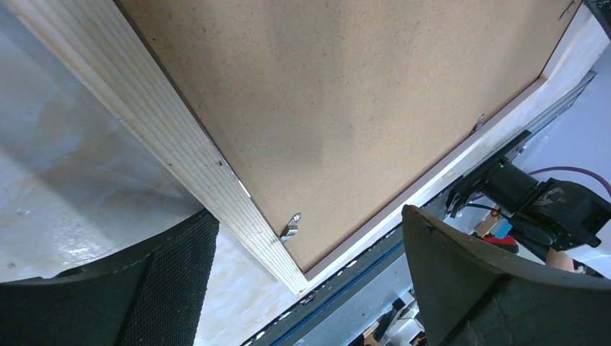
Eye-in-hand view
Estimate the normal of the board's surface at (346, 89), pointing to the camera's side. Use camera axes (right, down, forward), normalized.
[0.59, 0.60, -0.54]

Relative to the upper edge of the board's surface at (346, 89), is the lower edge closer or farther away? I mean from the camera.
farther away

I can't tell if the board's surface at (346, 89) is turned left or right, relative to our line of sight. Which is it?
right

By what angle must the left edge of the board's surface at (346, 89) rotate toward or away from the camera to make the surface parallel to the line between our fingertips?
turn it 37° away from the camera

